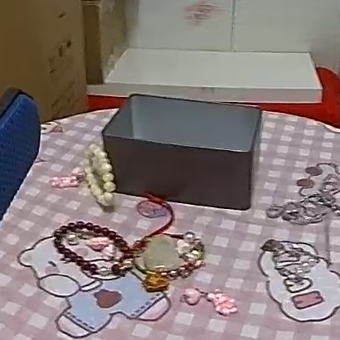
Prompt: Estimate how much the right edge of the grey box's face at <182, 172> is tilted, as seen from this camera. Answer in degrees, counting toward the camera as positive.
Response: 15

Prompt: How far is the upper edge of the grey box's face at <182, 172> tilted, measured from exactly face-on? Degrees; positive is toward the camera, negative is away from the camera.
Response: 34

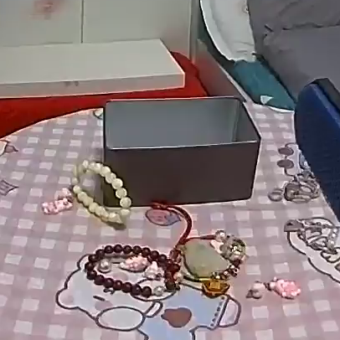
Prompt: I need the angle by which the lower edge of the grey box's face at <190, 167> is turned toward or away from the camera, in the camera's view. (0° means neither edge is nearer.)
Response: away by 35 degrees

